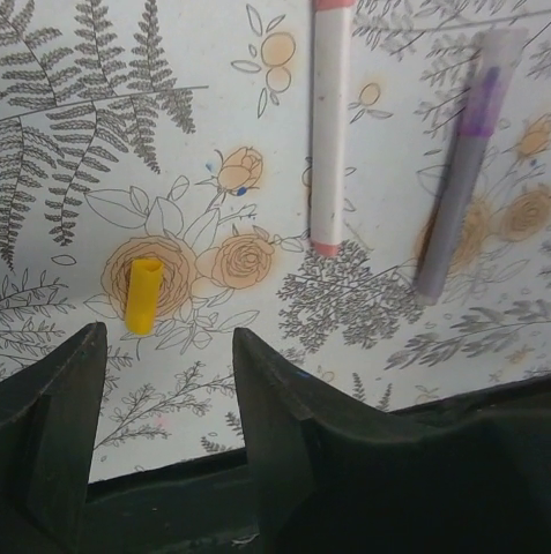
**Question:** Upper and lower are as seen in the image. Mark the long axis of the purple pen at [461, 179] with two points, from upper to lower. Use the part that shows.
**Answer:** [506, 30] and [424, 304]

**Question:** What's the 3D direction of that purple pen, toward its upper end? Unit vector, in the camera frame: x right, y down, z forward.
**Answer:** [0.12, -0.91, -0.40]

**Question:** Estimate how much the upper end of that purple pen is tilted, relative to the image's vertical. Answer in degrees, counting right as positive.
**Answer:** 17

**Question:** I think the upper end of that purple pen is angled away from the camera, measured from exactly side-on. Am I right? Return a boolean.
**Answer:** false

